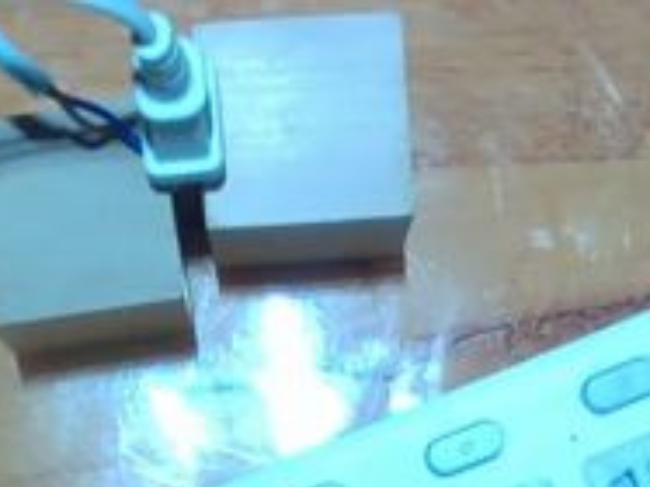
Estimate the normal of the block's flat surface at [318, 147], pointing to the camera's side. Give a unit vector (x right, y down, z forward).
(0.02, -0.19, -0.98)
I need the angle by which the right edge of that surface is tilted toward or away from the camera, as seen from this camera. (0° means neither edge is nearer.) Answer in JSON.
{"direction": "away", "degrees": 1}
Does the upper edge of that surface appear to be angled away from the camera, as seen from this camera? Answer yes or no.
Yes.
